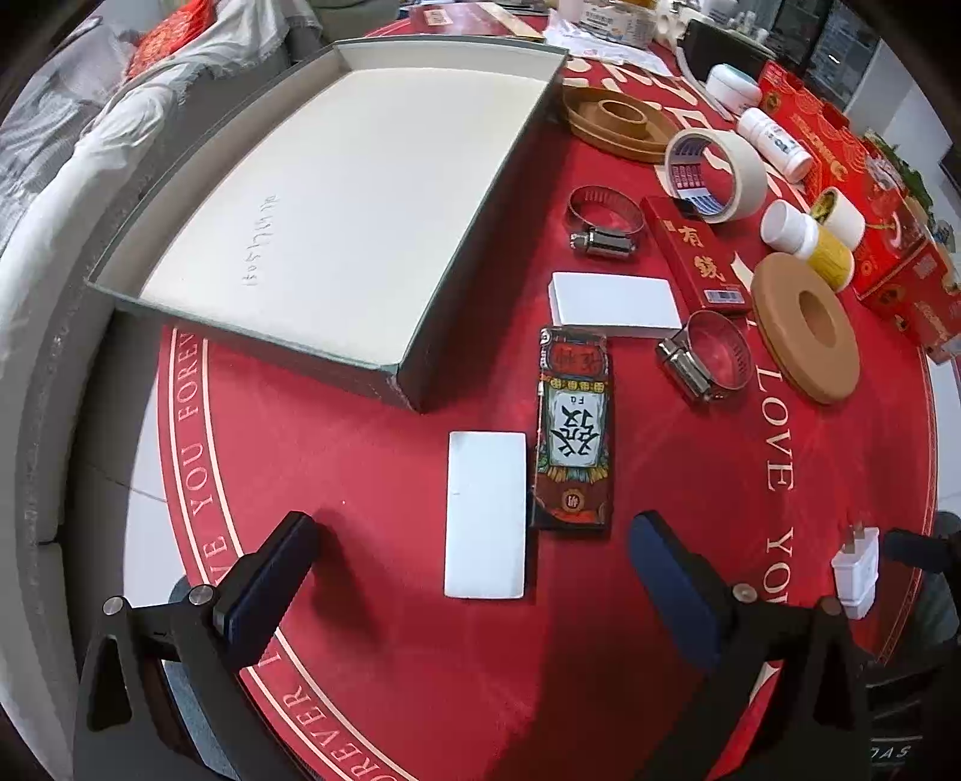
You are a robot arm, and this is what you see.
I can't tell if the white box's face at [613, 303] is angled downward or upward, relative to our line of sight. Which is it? Upward
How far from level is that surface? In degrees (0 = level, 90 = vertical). 1 degree
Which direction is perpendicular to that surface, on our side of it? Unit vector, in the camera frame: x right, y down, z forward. [0.01, -0.33, -0.94]
